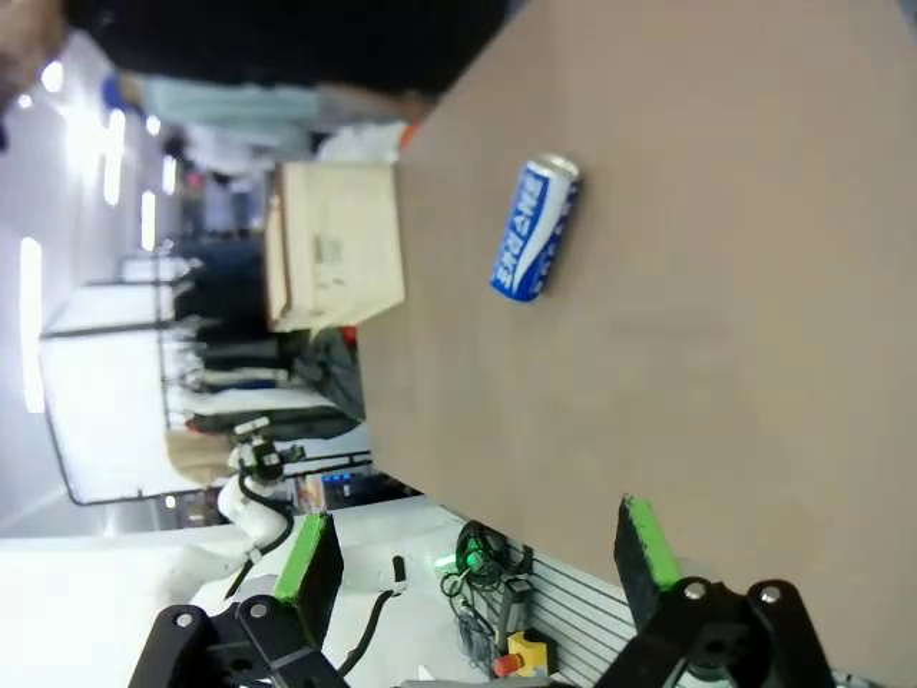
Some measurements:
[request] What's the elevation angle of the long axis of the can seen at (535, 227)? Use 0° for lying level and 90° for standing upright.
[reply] 2°
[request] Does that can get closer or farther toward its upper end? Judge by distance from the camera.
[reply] Closer
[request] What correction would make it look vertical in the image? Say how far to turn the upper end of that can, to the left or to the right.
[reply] Turn it 20° to the left
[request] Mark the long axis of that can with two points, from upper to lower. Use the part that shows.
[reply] (560, 156) and (510, 298)
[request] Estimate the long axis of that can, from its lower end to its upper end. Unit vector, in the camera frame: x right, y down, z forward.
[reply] x=0.25, y=-0.78, z=-0.58
